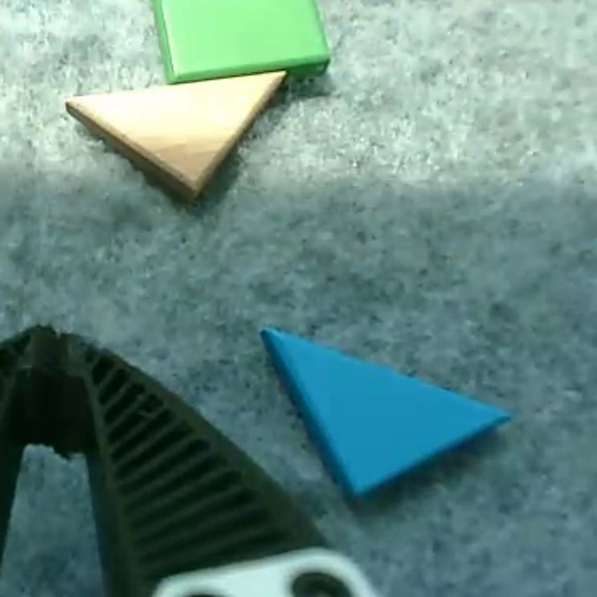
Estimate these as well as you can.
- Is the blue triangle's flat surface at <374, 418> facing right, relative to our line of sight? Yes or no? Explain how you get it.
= Normal (right, down, forward): [0.23, -0.20, -0.95]
Result: yes
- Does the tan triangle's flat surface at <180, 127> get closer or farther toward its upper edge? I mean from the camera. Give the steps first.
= Normal (right, down, forward): [0.24, -0.19, -0.95]
Result: farther
